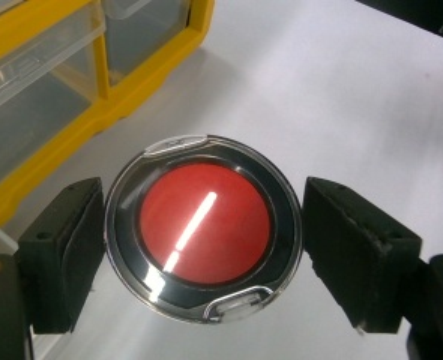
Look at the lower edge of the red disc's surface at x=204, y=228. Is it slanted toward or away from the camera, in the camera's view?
Toward the camera.
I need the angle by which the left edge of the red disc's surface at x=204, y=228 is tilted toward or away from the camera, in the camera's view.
7° toward the camera.
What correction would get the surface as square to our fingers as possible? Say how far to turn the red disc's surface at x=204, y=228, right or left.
Turn it 2° left.
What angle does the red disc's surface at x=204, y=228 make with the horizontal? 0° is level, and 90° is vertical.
6°.
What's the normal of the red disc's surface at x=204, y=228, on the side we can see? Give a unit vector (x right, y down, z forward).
[0.17, -0.43, -0.89]
